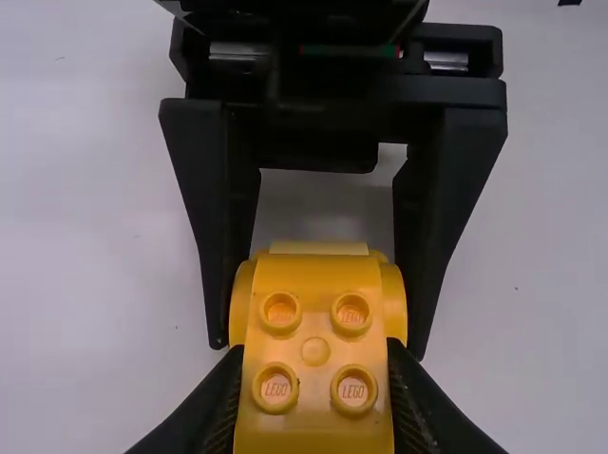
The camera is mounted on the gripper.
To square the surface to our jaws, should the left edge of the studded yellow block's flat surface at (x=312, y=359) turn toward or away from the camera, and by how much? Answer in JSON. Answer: {"turn": "none", "degrees": 0}
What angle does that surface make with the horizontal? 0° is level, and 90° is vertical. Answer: 3°
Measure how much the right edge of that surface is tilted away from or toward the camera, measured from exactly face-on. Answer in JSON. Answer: {"direction": "none", "degrees": 0}
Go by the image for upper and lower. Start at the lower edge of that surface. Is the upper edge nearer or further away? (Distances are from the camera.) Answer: further away
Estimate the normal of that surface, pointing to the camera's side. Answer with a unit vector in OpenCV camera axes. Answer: [-0.02, -0.58, -0.82]
